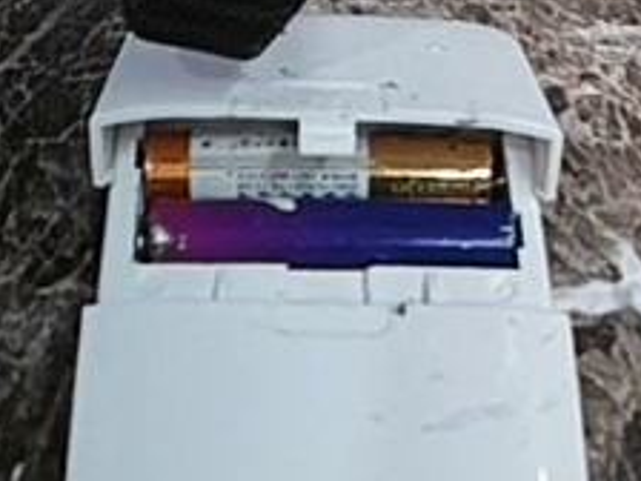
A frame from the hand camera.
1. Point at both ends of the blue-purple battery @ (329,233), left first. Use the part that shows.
(141,233) and (517,238)
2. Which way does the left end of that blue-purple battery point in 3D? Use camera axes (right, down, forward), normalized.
[-1.00, -0.01, -0.02]
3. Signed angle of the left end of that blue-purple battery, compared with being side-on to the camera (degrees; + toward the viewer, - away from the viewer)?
1
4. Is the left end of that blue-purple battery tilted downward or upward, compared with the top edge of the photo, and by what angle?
up by 1 degree
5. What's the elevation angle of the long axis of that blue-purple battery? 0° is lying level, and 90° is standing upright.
1 degree
